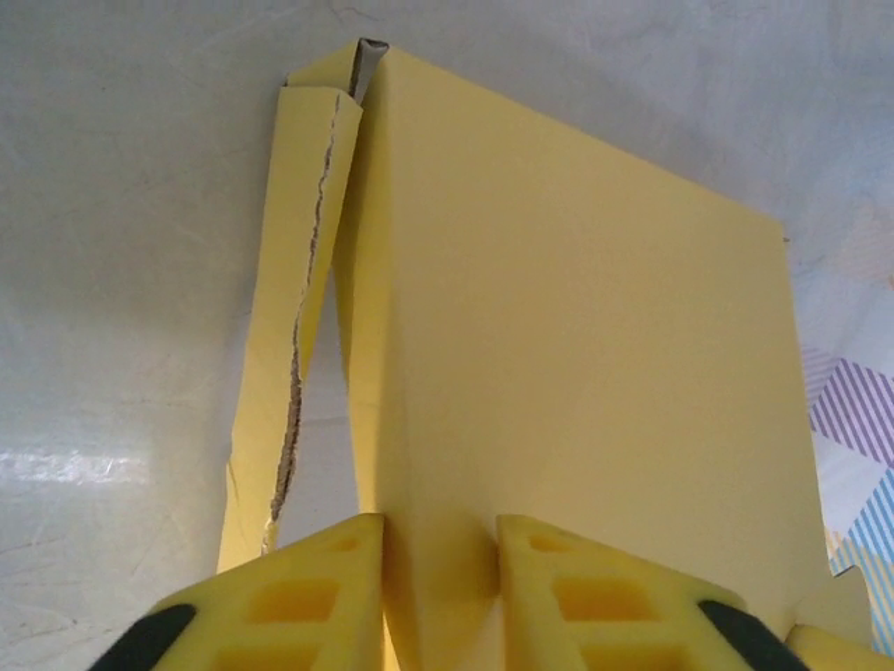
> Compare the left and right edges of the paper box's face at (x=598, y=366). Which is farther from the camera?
Right.
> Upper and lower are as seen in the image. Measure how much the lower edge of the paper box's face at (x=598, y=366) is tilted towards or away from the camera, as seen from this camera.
Towards by 5 deg.
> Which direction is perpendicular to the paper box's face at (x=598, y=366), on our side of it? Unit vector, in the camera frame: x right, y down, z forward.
(0.64, -0.08, -0.76)
